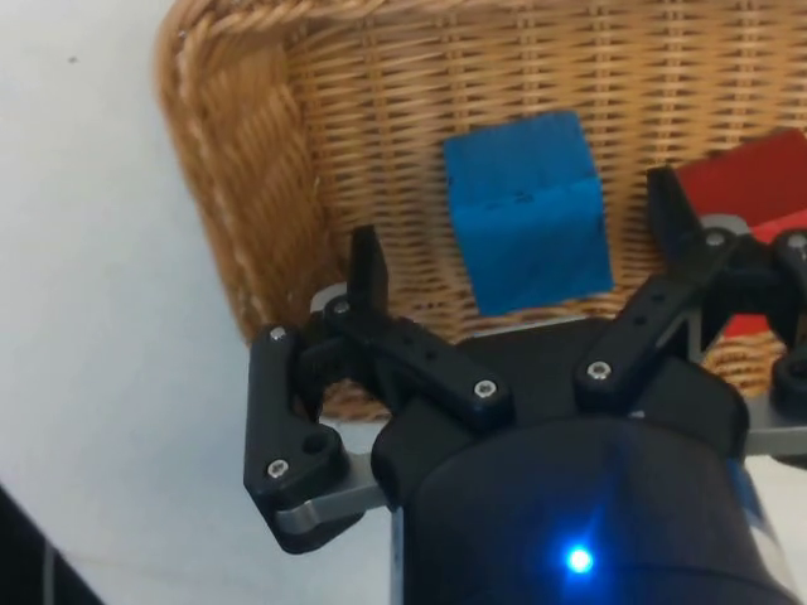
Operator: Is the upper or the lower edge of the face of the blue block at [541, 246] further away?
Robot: lower
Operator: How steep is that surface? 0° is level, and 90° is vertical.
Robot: 2°
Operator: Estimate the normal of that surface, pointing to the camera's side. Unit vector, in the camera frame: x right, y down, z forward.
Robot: (-0.05, 0.63, -0.78)
